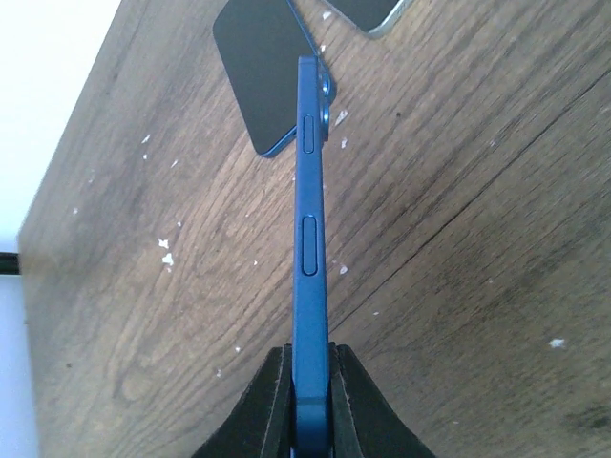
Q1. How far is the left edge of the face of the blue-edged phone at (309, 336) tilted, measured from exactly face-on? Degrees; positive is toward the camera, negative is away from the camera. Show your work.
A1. Normal (right, down, forward): [0.01, -0.52, -0.85]
Result: 1

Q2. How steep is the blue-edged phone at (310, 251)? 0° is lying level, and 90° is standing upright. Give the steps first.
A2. Ends: upper (311, 56); lower (308, 456)
Axis, lower to upper (right, down, forward): [0.01, -0.86, 0.52]
Up: [-0.64, -0.14, -0.76]
Result: 16 deg.

